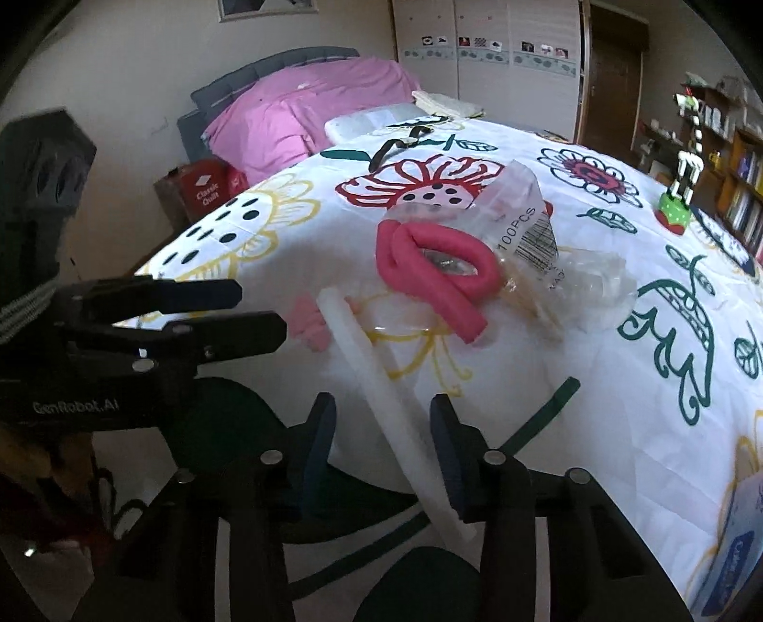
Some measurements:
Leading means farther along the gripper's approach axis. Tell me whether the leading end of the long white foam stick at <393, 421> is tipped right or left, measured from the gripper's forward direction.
left
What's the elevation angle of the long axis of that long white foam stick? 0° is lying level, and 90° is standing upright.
3°
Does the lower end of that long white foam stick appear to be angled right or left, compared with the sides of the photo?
right
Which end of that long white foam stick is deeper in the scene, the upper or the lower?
the upper end
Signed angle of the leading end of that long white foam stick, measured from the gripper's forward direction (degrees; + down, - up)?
-37
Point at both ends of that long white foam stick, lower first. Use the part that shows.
<465, 550> and <326, 287>
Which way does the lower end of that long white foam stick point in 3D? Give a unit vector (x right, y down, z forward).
[0.42, 0.69, -0.59]
